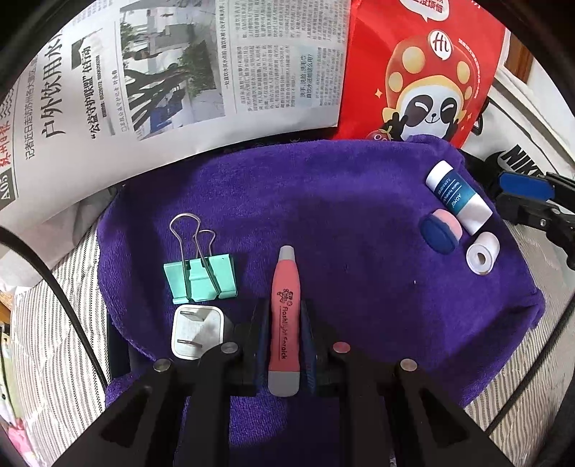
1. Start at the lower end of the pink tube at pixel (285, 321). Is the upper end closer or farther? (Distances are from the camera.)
farther
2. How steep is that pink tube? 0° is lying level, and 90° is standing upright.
0 deg
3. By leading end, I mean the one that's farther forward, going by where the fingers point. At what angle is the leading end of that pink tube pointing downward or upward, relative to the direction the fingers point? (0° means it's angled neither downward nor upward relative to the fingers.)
45 deg up
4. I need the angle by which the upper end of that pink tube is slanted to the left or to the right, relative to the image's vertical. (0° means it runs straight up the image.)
1 deg right
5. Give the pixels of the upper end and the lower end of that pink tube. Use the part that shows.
(286, 245) and (283, 396)
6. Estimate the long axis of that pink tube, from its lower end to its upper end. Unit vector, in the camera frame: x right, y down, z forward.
x=0.01, y=-0.83, z=0.55
